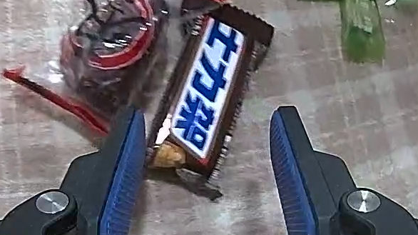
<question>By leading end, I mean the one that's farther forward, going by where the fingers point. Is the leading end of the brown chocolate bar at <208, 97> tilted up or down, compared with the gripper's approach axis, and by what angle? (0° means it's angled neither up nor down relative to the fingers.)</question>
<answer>up by 41 degrees</answer>
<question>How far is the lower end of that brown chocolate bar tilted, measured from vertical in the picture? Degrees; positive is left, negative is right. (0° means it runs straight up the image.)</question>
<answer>17</answer>
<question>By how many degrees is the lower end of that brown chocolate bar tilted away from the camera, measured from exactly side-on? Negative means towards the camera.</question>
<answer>-22</answer>
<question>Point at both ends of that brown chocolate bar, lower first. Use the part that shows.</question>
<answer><180, 186> and <234, 6></answer>
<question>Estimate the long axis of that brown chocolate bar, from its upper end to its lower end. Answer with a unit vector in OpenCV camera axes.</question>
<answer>(-0.27, 0.91, -0.31)</answer>
